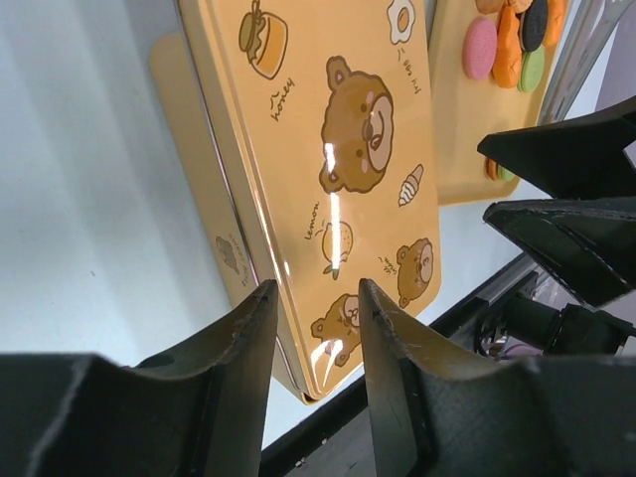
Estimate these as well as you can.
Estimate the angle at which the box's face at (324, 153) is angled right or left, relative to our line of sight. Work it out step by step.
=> Normal (right, down, forward): x=0.66, y=0.23, z=-0.72
Result: Right by 42°.
